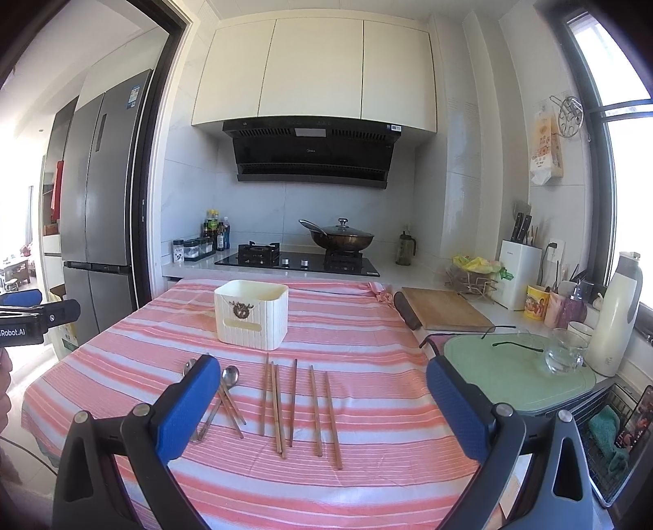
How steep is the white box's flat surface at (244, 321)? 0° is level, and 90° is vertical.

90 degrees

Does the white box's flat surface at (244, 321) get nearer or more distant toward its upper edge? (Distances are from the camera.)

nearer

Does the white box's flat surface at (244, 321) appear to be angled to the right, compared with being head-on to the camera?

no

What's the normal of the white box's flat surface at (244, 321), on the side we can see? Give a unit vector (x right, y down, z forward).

x=-0.11, y=0.20, z=-0.97

